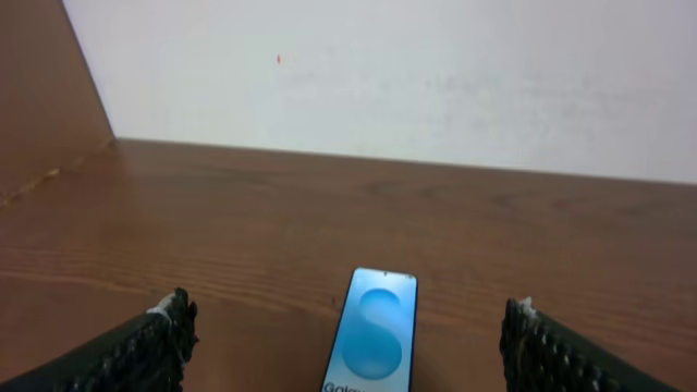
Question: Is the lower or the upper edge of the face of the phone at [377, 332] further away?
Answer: Upper

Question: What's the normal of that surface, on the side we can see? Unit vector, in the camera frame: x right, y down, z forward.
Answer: [0.00, -0.82, -0.57]

